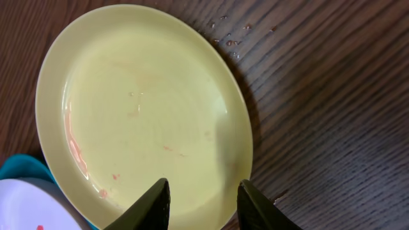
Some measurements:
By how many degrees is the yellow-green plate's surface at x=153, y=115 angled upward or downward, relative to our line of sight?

Down by 12 degrees

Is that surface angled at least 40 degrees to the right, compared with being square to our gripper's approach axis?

No

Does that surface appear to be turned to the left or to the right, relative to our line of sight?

Left

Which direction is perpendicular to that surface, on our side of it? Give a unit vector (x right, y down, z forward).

x=-0.31, y=0.18, z=-0.93

